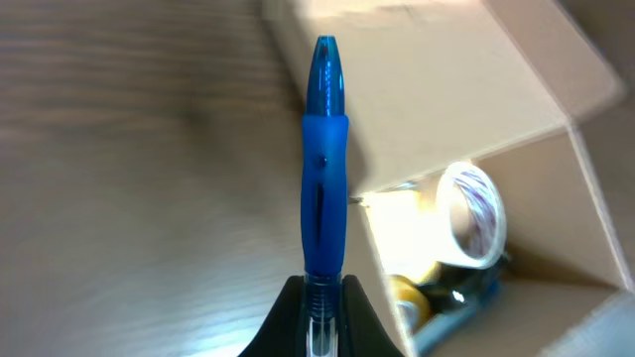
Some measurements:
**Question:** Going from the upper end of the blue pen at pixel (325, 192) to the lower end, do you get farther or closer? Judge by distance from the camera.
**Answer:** Farther

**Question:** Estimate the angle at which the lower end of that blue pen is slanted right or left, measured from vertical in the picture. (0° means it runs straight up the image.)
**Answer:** 0°

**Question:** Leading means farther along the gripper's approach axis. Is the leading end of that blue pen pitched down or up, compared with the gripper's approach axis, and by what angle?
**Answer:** 74° up

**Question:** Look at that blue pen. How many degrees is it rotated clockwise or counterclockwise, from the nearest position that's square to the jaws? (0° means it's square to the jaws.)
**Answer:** 0°

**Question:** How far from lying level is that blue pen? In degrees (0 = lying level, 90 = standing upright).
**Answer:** 16°

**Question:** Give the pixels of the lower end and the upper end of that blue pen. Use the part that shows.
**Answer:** (324, 355) and (326, 36)

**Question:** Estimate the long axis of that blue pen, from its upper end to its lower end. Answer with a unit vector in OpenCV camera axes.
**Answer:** (0.00, 0.99, 0.17)

